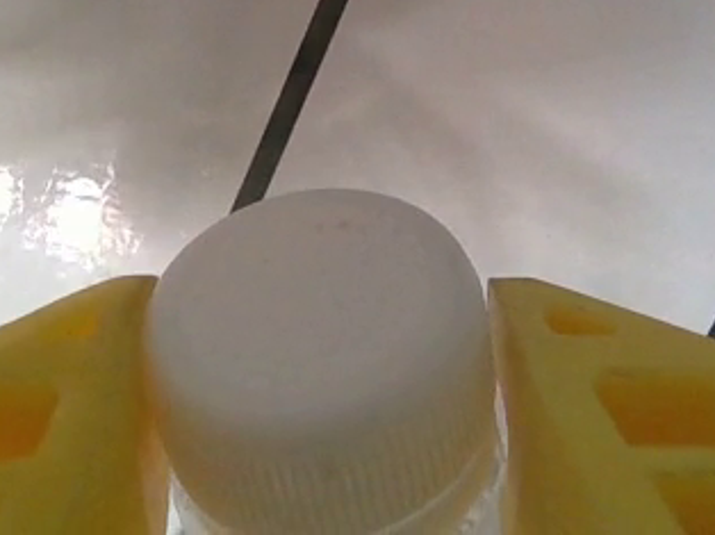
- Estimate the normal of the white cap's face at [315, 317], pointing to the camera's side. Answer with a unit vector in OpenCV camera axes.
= (0.01, -0.62, -0.78)
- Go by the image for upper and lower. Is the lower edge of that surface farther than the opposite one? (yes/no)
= No
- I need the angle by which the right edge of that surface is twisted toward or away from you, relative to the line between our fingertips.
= 0°
